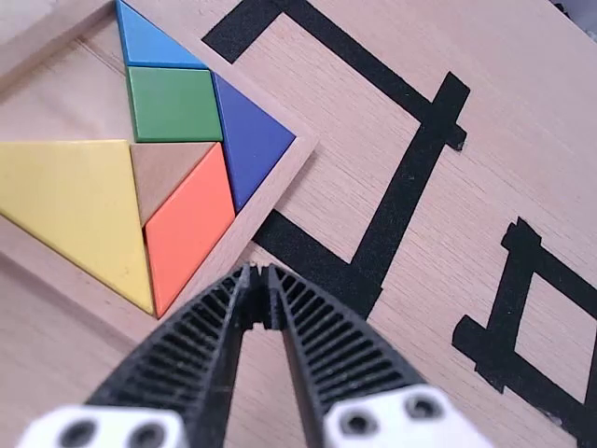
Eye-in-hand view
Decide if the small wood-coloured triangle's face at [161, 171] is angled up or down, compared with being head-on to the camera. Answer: up
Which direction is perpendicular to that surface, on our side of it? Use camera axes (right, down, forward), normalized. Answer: (0.36, -0.33, -0.87)
